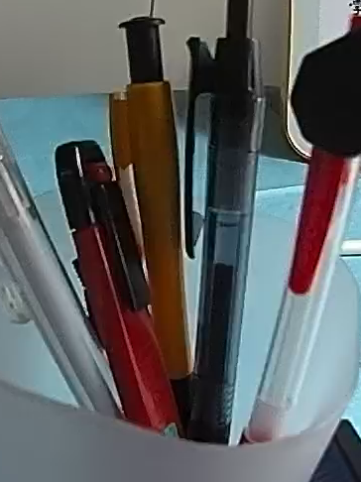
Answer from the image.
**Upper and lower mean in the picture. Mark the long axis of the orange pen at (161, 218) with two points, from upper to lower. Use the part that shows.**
(141, 17) and (178, 419)

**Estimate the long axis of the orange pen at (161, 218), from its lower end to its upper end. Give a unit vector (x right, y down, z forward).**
x=-0.08, y=-0.98, z=-0.19

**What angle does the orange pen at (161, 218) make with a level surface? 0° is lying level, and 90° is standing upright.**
65°

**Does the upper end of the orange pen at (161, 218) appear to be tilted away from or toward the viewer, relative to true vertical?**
away

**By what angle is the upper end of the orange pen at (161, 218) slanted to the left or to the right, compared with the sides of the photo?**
5° left

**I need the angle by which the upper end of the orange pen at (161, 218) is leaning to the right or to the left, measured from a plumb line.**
13° left

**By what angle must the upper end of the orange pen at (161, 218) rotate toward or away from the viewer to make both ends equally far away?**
turn it 9° away from the viewer

